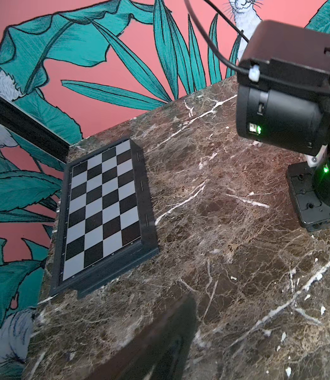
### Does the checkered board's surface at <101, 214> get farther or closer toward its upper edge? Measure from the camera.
Farther.

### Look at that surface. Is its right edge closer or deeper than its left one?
Closer.

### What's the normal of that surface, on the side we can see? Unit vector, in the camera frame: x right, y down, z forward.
[-0.56, -0.51, -0.65]

